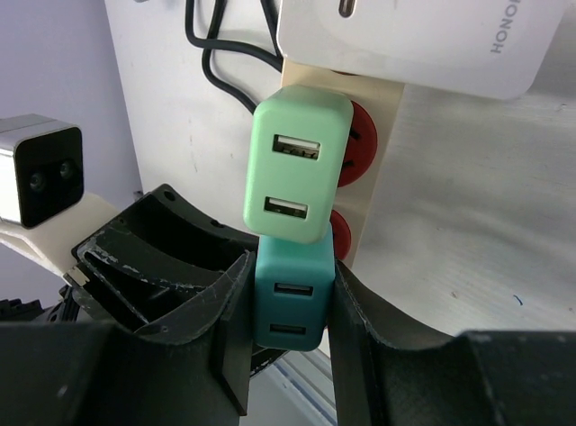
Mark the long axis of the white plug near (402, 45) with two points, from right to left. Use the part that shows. (546, 57) and (278, 34)
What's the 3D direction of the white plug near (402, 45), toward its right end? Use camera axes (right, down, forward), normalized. [0.91, 0.23, -0.34]
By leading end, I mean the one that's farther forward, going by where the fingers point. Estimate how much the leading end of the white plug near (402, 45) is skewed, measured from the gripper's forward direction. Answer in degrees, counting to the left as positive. 67
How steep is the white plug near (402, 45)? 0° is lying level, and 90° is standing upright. 29 degrees
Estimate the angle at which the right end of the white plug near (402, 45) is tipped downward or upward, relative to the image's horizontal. Down by 5 degrees
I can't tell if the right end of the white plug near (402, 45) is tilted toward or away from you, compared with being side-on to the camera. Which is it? Toward
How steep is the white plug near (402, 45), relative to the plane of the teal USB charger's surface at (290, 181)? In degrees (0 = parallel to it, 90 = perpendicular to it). 16 degrees
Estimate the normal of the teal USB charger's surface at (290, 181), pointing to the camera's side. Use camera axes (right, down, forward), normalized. [-0.14, 0.39, -0.91]
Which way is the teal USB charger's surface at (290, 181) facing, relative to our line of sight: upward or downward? Down
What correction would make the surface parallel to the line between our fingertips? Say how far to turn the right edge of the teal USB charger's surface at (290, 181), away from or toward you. Turn it away from me by 7 degrees
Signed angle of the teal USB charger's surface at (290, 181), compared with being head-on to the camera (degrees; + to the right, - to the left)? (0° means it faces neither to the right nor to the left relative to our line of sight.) -8
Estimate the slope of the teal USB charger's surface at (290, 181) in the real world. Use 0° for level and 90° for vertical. 45 degrees
